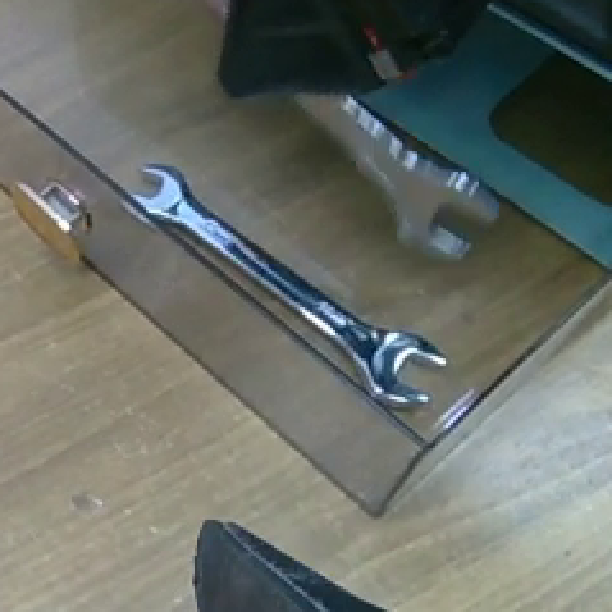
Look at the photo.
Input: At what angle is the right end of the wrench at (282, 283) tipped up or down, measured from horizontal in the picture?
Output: 36 degrees down
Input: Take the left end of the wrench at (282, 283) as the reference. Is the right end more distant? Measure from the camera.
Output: No
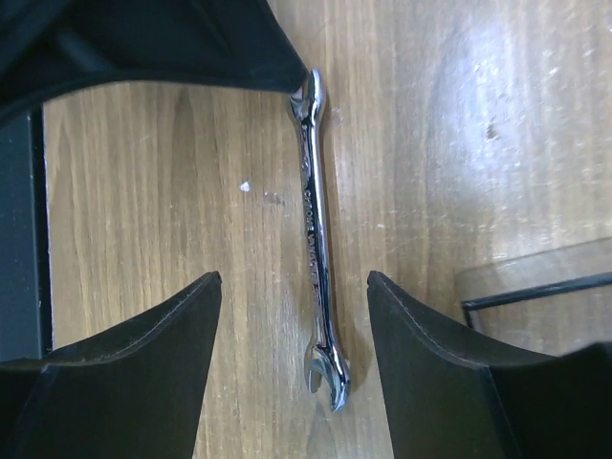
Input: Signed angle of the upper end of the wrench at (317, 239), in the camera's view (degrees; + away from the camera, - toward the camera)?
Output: -4
